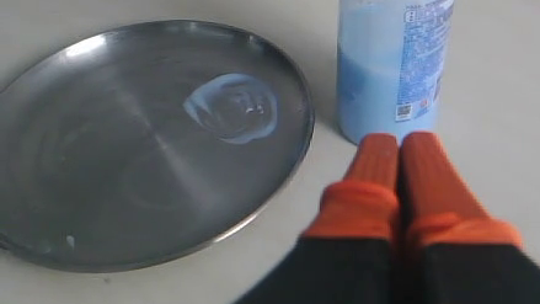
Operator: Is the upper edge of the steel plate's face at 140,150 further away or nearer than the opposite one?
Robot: further away
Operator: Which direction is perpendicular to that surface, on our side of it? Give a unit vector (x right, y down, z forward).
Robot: x=-0.06, y=-0.63, z=-0.78
